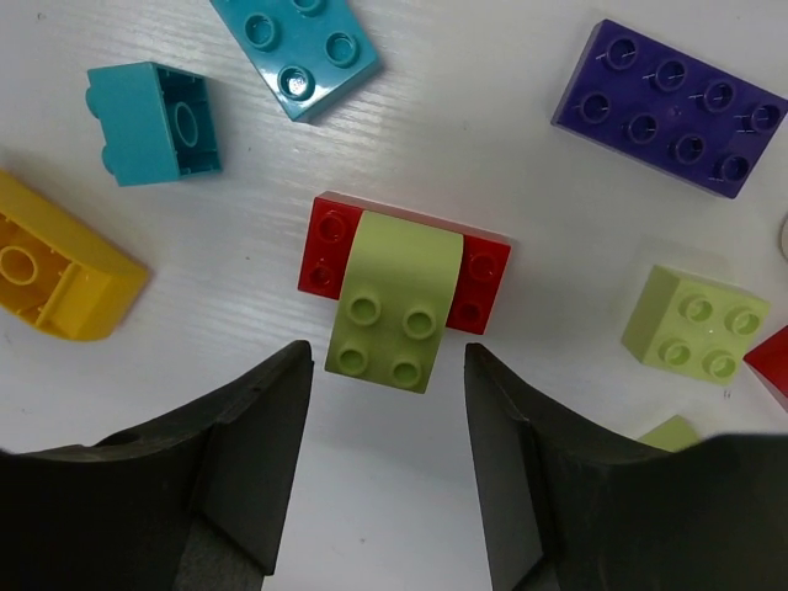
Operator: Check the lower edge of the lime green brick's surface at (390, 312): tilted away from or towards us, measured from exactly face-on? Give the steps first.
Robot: Normal (right, down, forward): [-0.06, 0.33, -0.94]
Result: Away.
